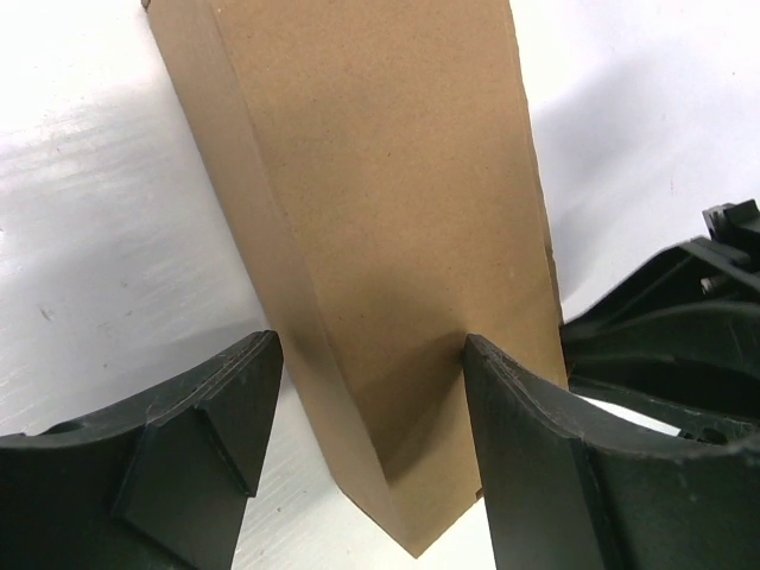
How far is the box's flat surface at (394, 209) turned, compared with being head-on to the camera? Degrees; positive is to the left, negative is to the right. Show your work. Normal (right, down, forward): x=0.55, y=0.14, z=-0.83
Result: -35
